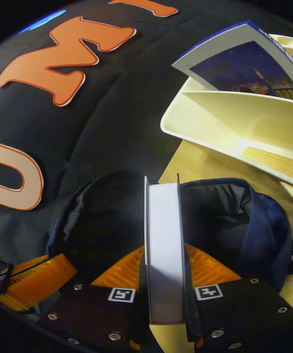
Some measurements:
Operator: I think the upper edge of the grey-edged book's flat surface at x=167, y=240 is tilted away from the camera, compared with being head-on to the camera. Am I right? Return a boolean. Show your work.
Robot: Normal (right, down, forward): [-0.21, -0.58, -0.79]
Result: true
